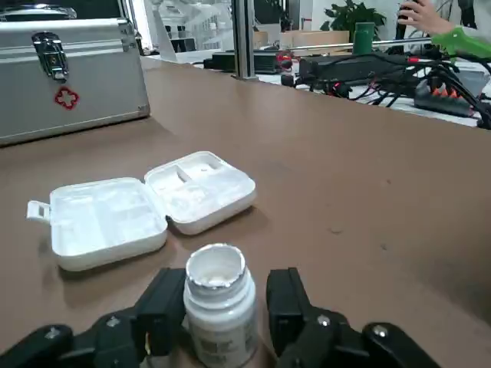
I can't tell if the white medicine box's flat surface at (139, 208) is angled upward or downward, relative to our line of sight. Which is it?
Up.
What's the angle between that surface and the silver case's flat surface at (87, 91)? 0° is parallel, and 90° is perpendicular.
89 degrees.
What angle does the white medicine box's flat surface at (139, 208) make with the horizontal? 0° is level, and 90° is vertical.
1 degree.
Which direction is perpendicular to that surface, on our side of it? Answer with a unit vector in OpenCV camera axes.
(-0.05, -0.88, -0.47)
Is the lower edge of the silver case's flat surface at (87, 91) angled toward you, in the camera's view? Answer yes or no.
No.
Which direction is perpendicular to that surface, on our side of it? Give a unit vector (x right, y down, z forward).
(0.55, 0.39, -0.74)
